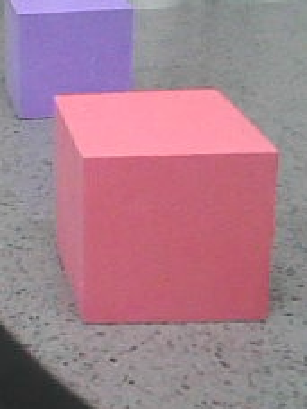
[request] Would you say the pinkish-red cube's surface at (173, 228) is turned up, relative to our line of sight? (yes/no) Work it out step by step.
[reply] Normal (right, down, forward): x=0.21, y=0.44, z=-0.87
Result: no
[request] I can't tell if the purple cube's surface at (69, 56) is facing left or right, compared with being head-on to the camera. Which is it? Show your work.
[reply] Normal (right, down, forward): x=0.27, y=0.44, z=-0.86
Result: right
